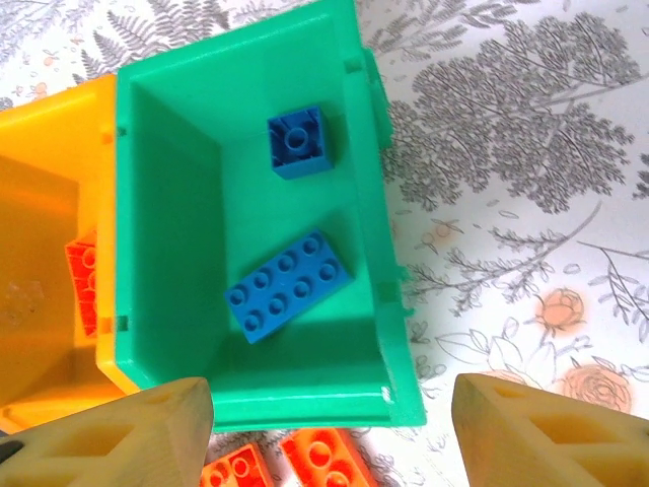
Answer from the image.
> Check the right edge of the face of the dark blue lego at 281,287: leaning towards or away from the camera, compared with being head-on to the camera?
Towards the camera
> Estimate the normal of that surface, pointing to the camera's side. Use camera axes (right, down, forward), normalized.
x=-0.24, y=-0.14, z=-0.96
